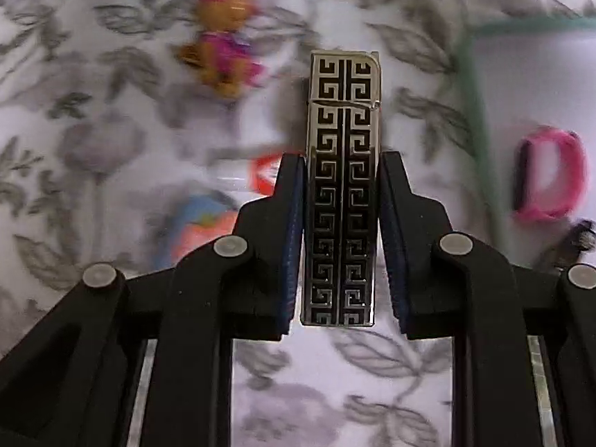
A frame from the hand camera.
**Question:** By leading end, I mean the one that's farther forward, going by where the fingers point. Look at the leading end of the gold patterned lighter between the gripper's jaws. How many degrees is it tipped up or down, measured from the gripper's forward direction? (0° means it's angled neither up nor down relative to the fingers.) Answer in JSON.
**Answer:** {"direction": "up", "degrees": 62}

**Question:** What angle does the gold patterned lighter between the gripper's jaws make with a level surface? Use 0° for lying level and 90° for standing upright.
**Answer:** 14 degrees

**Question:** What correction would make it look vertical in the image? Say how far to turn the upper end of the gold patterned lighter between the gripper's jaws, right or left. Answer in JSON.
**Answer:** {"turn": "left", "degrees": 2}

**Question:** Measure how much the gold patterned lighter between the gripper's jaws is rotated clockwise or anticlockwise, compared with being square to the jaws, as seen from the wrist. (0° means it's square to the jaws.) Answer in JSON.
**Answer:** {"direction": "clockwise", "degrees": 2}

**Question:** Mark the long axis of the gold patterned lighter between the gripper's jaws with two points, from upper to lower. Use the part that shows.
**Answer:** (347,51) and (336,326)

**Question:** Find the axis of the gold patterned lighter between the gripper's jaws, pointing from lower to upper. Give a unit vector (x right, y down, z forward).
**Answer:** (0.04, -0.99, -0.17)

